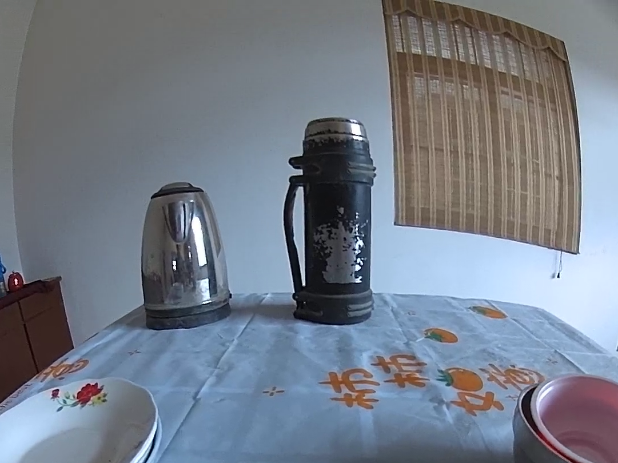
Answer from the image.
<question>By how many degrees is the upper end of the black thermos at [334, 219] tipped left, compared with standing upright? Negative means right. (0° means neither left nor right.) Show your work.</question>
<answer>Ends: upper [340, 117]; lower [326, 324]
Axis, lower to upper (right, down, forward): [0.05, -1.00, -0.05]
Up: [-0.01, -1.00, -0.05]
Result: -3</answer>
